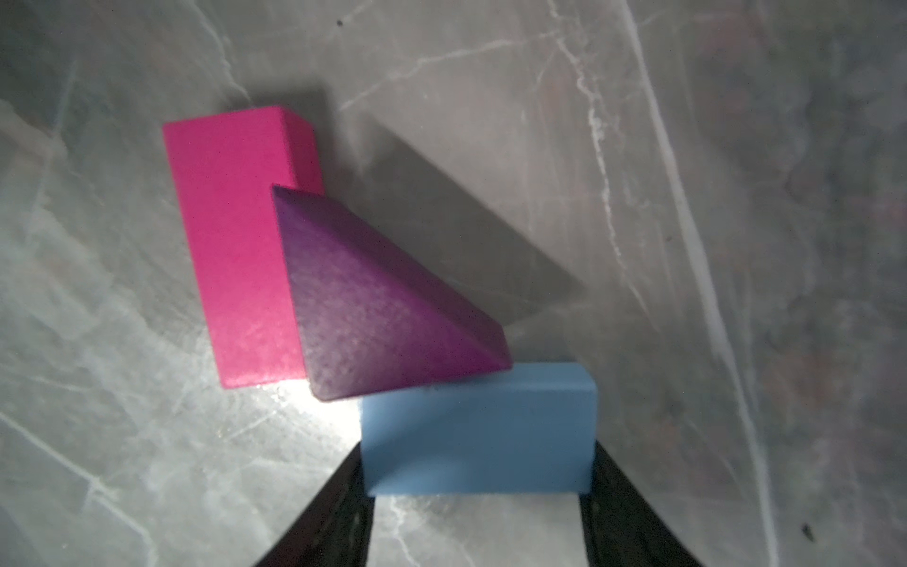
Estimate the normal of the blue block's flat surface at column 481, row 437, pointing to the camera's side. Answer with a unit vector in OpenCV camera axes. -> x=-0.01, y=0.12, z=-0.99
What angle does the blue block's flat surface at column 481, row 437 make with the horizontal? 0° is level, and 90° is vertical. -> 1 degree.
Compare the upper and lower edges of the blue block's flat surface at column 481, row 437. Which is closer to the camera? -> The upper edge.
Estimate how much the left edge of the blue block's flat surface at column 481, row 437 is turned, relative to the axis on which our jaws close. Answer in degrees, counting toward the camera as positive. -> 1
